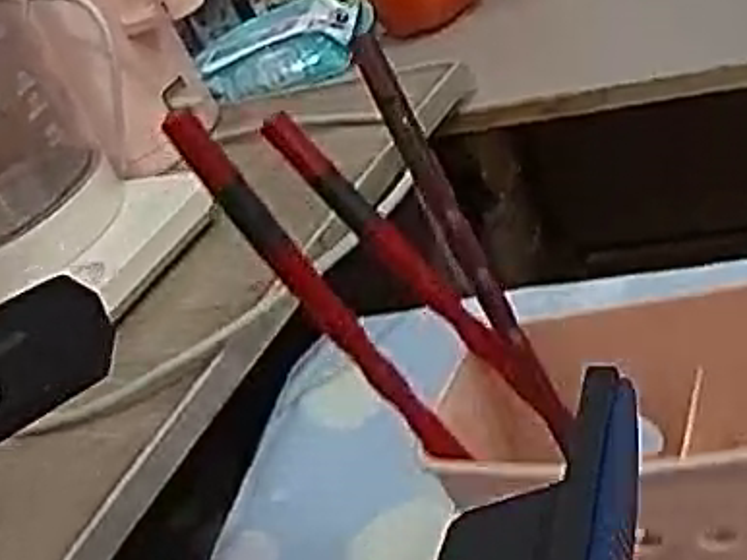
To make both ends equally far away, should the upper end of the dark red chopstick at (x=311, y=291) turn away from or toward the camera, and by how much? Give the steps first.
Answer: Ends: upper (x=170, y=110); lower (x=461, y=466)
Axis, lower to upper (right, down, forward): x=-0.59, y=-0.74, z=-0.32
Result: Turn it away from the camera by 18 degrees
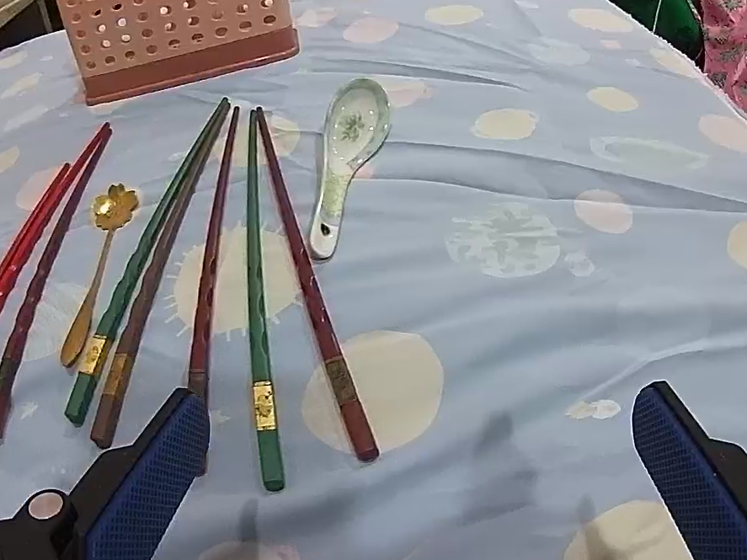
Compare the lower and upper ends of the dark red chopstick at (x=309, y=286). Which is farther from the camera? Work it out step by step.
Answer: Ends: upper (x=258, y=107); lower (x=370, y=461)
Axis, lower to upper (right, down, forward): x=-0.31, y=-0.70, z=0.65
Result: Upper
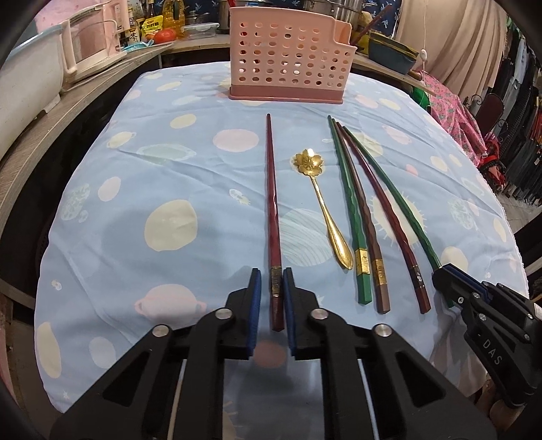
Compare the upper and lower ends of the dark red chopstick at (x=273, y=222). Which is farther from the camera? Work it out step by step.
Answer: Ends: upper (x=268, y=113); lower (x=278, y=331)
Axis, lower to upper (right, down, forward): x=-0.03, y=-0.83, z=0.56
Result: Upper
